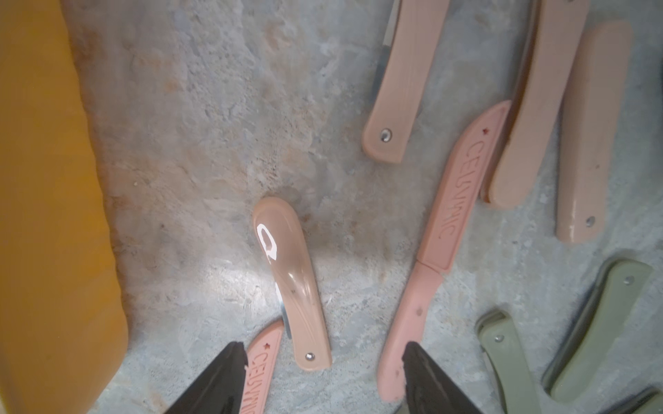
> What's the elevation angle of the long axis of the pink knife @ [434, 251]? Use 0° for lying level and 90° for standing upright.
3 degrees
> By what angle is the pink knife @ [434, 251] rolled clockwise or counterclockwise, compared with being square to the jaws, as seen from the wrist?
18 degrees clockwise
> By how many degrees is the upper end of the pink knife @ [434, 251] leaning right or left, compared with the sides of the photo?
21 degrees right
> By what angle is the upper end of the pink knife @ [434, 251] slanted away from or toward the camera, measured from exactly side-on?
11 degrees toward
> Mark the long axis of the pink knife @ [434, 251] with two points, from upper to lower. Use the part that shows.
[494, 99] and [378, 396]
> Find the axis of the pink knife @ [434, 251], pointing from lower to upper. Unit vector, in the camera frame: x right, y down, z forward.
[0.30, -0.94, -0.13]
